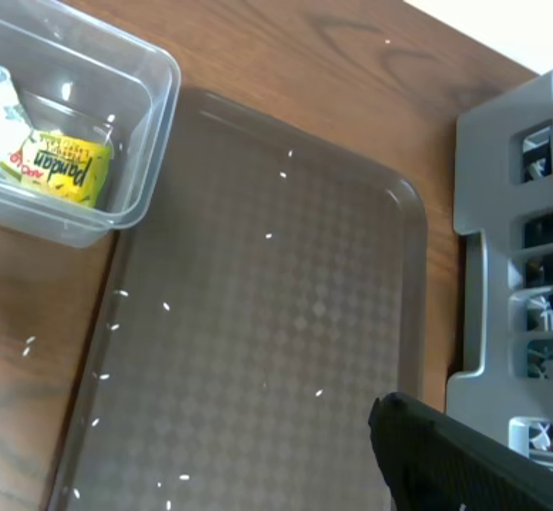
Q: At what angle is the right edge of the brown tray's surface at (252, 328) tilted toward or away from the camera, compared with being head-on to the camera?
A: 30° away
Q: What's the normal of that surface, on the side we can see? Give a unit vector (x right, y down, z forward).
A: (0.54, -0.24, -0.81)
